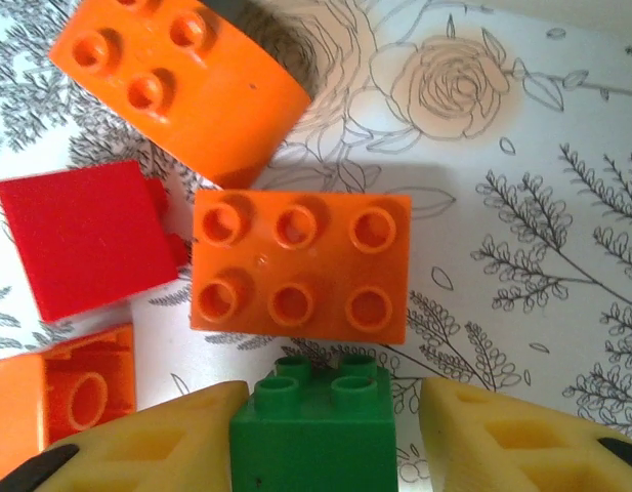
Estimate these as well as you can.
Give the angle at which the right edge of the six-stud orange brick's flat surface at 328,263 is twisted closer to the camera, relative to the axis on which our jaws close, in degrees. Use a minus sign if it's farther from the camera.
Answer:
6
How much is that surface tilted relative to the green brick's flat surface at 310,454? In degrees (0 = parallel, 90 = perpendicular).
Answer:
1°
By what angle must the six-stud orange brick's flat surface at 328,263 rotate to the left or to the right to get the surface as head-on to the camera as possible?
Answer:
Turn it right by 6°
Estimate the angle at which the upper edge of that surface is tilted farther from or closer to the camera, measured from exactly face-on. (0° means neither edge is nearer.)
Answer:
Closer by 3°
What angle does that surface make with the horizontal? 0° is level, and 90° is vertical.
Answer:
1°
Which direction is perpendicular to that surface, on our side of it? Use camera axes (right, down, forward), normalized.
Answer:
[-0.14, 0.00, -0.99]
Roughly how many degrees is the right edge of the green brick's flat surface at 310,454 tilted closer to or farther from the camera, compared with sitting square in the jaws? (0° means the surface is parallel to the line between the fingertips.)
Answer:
Closer by 5°
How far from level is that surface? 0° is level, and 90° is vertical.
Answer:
2°
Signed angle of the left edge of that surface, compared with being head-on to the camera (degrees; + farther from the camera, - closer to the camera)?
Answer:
8
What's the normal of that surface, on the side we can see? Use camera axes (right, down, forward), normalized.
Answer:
[-0.12, -0.01, -0.99]
